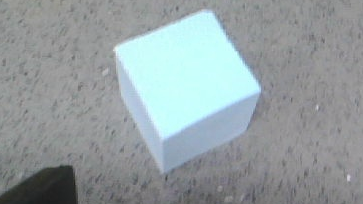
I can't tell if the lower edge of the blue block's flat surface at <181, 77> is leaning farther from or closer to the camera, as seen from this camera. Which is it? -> Closer.
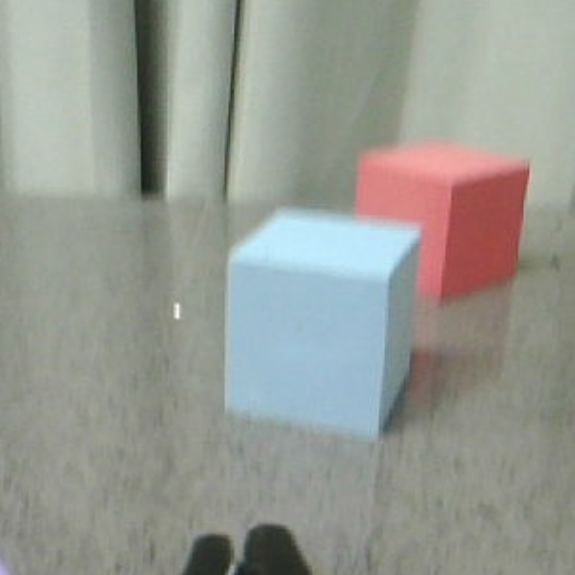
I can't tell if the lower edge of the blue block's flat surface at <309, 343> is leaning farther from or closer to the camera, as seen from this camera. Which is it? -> Farther.
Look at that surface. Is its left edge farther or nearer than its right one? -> Farther.
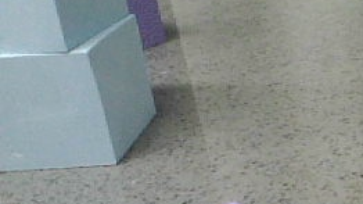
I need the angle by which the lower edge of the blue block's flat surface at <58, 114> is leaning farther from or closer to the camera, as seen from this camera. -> 27 degrees farther.
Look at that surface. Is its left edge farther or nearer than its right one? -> Farther.
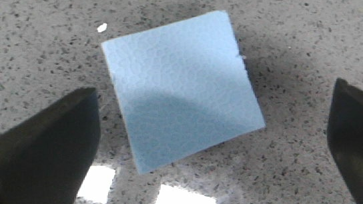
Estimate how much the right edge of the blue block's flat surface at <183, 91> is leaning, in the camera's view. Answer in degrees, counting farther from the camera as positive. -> 6
